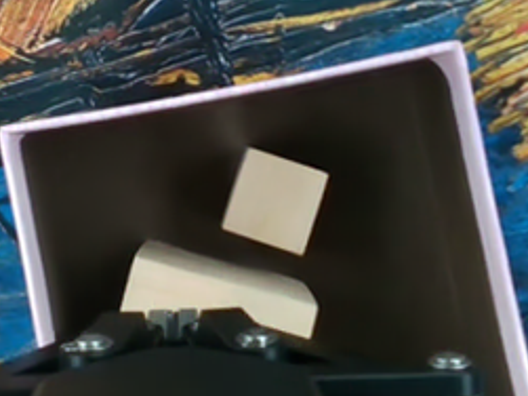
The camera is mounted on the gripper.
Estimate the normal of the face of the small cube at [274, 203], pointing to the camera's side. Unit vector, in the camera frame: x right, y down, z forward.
[0.05, 0.07, -1.00]
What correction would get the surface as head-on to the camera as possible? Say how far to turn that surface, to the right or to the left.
Turn it 3 degrees to the left.
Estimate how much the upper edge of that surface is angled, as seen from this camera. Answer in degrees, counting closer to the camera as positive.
5
